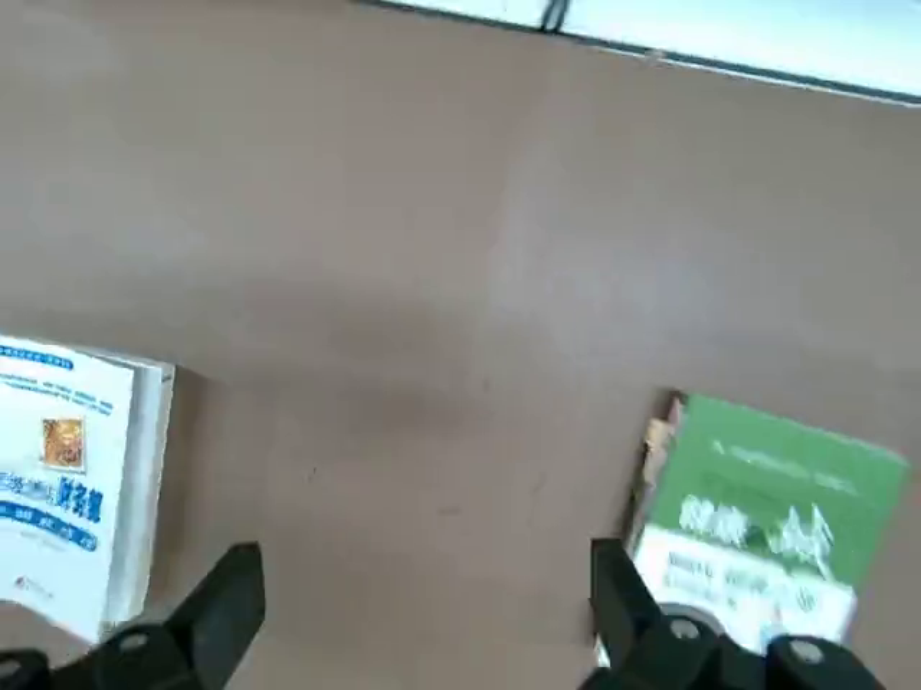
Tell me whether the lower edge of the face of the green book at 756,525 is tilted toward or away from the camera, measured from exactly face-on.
Away from the camera.
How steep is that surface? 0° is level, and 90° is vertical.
2 deg.
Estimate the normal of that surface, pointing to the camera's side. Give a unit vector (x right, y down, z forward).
(-0.10, 0.08, -0.99)
